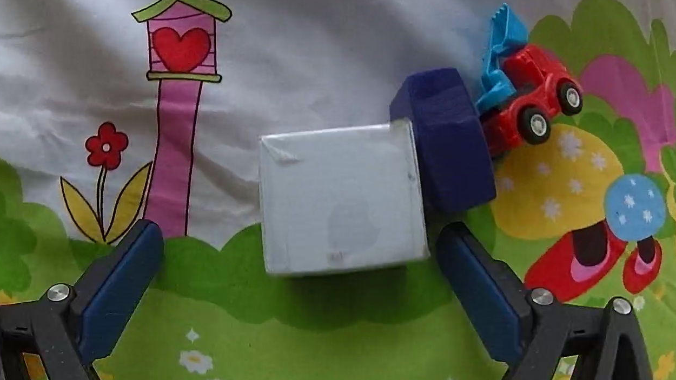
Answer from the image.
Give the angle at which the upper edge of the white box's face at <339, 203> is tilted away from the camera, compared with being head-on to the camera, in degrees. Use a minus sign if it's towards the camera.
7
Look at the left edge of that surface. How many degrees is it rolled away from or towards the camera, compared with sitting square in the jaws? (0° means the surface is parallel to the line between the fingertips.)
Away by 3 degrees
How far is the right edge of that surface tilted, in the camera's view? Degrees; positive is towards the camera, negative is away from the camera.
-4
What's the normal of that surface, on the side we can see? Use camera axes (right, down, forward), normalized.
(0.07, -0.15, -0.99)
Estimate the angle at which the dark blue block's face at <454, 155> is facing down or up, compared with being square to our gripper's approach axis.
Up by 30 degrees
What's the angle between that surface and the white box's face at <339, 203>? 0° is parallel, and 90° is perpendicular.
5 degrees
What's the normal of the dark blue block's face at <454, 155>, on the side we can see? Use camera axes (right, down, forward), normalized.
(0.04, -0.06, -1.00)
